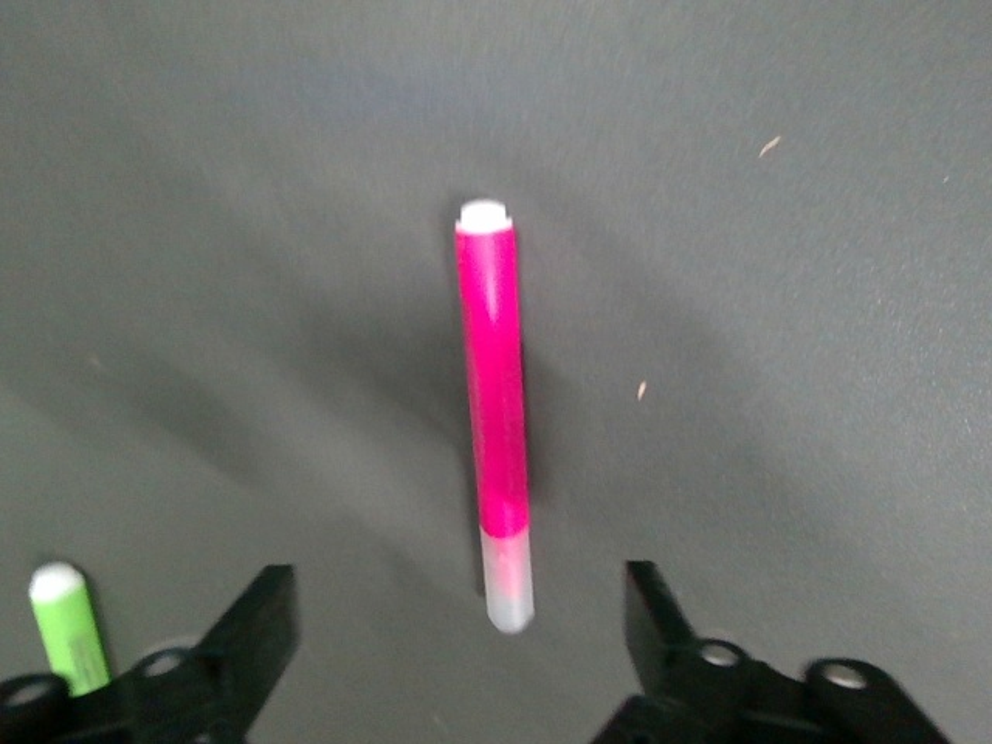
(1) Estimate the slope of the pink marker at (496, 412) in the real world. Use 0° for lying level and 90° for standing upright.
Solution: 1°
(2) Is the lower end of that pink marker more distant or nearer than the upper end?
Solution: more distant
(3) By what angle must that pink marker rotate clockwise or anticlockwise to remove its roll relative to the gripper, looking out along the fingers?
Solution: turn it 3° clockwise
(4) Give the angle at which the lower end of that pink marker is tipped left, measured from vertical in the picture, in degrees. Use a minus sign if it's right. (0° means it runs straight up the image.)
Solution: -4
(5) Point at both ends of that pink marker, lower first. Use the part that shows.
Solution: (513, 632) and (480, 200)
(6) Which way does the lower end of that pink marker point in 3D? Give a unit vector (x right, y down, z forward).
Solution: x=0.07, y=0.95, z=0.29
